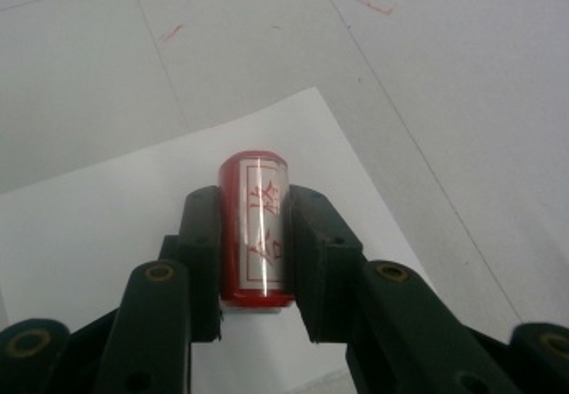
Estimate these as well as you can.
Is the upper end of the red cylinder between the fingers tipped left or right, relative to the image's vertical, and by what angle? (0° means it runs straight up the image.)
1 deg left
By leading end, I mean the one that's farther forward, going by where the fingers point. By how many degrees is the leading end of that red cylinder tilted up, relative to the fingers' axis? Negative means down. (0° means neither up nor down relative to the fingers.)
52
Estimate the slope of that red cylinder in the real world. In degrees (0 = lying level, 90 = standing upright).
3 deg
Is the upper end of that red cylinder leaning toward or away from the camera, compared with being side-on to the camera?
away from the camera
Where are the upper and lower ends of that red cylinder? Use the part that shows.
(253, 151) and (255, 307)
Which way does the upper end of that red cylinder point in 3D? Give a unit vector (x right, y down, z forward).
x=-0.04, y=-0.94, z=0.35
